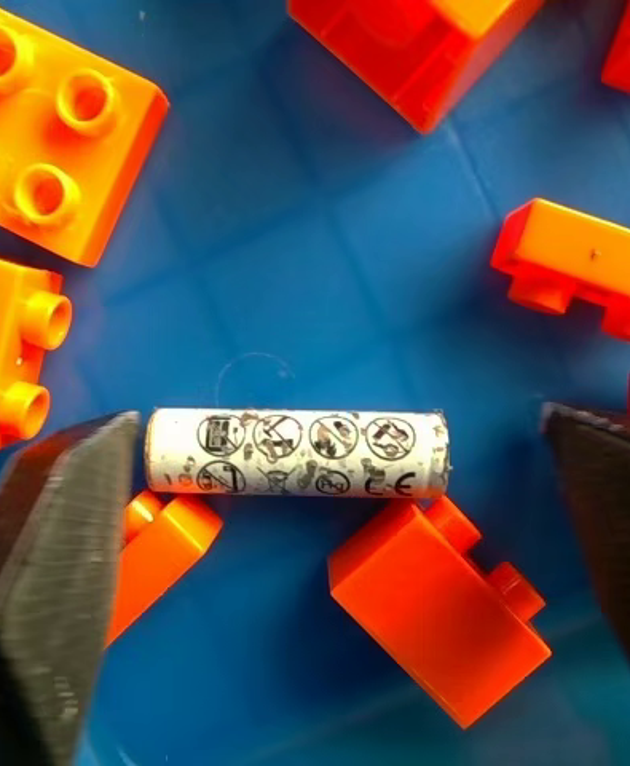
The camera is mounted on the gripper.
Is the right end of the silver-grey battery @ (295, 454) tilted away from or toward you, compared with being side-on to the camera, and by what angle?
3° toward me
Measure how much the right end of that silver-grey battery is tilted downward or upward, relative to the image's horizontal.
2° downward
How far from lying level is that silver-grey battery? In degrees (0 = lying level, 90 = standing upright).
1°
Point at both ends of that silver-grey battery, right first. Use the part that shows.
(448, 459) and (144, 449)
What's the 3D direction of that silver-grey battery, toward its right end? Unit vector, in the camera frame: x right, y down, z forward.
(1.00, 0.02, -0.02)
